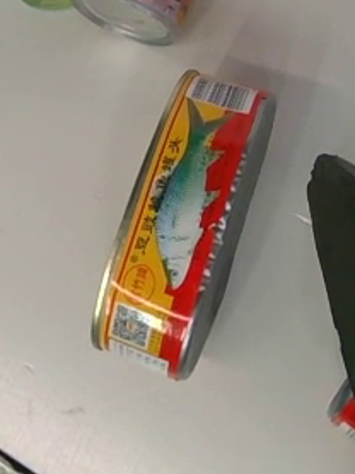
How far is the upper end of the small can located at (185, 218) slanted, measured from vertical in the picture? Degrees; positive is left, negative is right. -19
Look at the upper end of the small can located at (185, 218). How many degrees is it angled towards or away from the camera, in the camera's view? away from the camera by 3°
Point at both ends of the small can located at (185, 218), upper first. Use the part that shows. (232, 81) and (134, 362)
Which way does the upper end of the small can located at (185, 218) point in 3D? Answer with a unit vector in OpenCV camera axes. (0.34, -0.94, 0.02)
